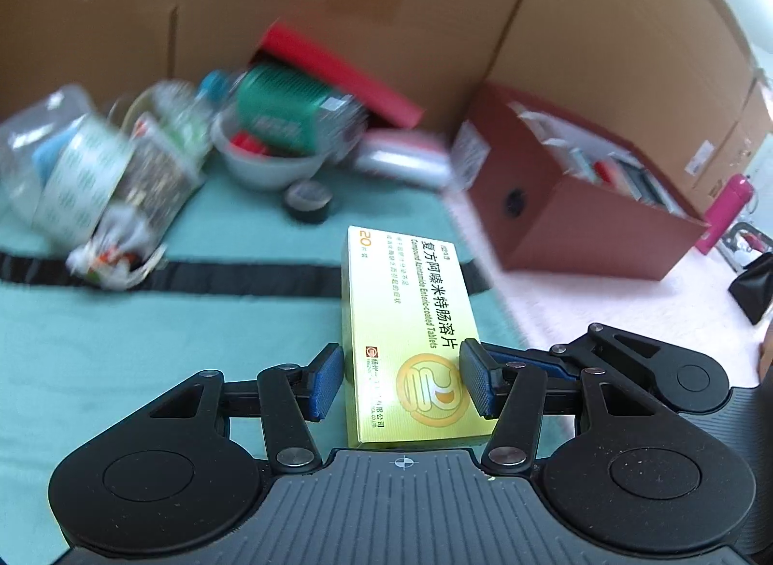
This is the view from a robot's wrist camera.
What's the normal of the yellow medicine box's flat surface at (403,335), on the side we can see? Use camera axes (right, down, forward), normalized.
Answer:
[0.26, -0.59, -0.76]
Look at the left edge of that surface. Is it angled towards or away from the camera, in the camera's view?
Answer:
Towards
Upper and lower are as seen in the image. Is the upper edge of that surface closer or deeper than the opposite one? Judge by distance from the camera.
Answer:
Deeper
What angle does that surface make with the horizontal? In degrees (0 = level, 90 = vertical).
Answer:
4 degrees
